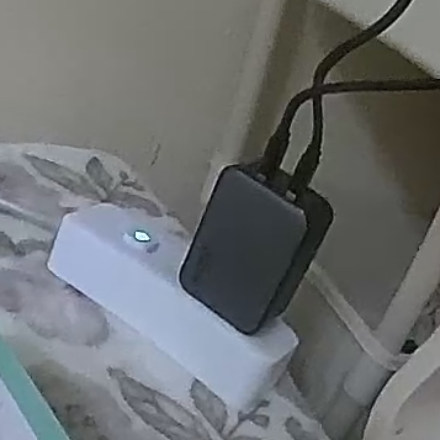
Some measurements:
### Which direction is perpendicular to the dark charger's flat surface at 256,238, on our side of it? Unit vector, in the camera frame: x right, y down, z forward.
[-0.37, 0.23, -0.90]

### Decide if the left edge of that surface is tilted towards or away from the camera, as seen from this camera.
Away from the camera.

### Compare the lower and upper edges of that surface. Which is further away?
The lower edge.

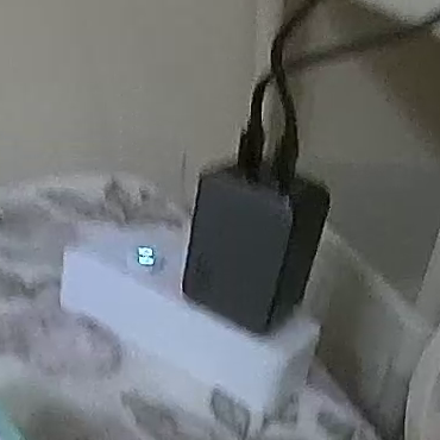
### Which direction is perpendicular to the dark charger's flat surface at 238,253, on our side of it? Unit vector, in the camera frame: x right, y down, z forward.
[-0.43, 0.32, -0.85]

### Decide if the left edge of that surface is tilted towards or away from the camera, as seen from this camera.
Away from the camera.

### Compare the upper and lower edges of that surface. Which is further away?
The lower edge.

